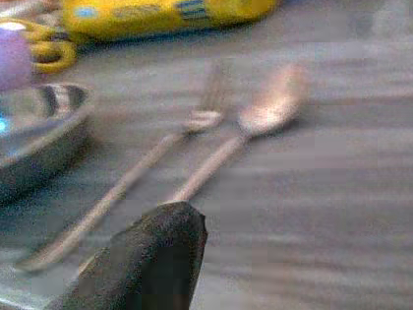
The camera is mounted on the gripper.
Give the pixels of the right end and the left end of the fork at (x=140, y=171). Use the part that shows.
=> (x=239, y=81) and (x=26, y=275)
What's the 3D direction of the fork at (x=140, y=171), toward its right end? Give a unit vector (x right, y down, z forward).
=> x=0.53, y=-0.56, z=0.64
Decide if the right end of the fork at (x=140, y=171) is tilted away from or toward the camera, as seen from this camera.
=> away
